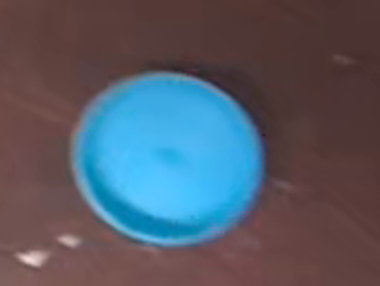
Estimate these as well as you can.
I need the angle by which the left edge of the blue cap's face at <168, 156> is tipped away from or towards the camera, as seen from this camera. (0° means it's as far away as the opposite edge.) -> 7° away
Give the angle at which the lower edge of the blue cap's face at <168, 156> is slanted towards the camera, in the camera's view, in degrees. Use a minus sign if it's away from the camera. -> 0
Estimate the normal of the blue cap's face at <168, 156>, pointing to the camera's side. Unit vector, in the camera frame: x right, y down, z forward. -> [-0.11, -0.01, -0.99]
